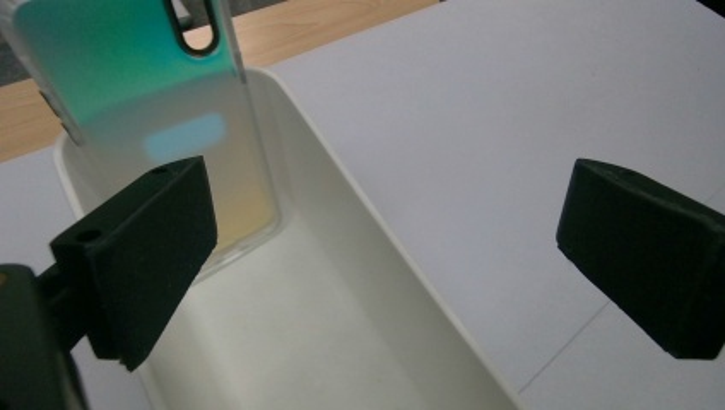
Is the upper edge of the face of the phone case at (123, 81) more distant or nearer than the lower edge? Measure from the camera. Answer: nearer
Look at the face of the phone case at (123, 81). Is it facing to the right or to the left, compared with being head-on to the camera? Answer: right
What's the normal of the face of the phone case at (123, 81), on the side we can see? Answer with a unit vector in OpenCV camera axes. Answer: x=0.61, y=0.64, z=-0.46
